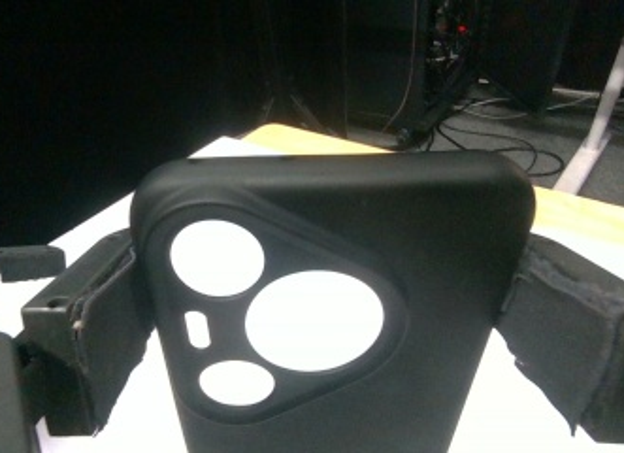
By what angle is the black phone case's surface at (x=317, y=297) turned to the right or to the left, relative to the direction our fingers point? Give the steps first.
Normal (right, down, forward): [0.09, 0.43, -0.90]
Fingers: [-0.08, -0.31, 0.95]
Result: 1 degree right
